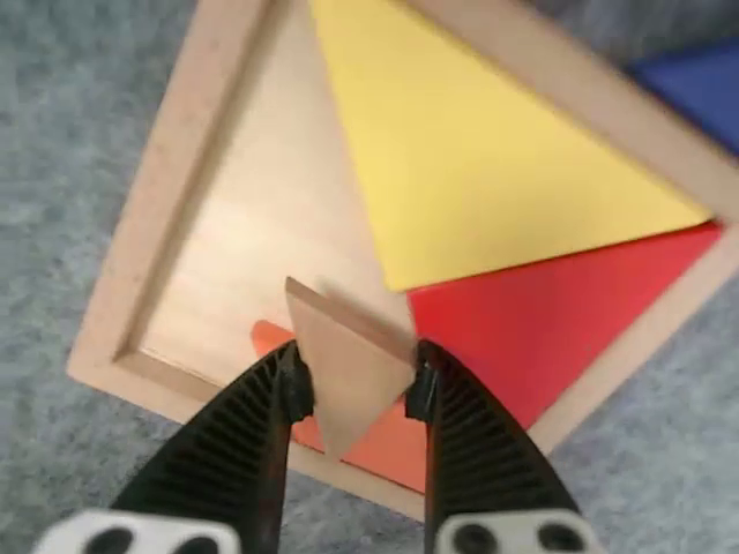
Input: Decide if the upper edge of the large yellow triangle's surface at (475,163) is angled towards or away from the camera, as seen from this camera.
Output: towards the camera
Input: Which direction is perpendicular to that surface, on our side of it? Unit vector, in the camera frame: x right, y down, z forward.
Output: [0.02, 0.48, -0.88]
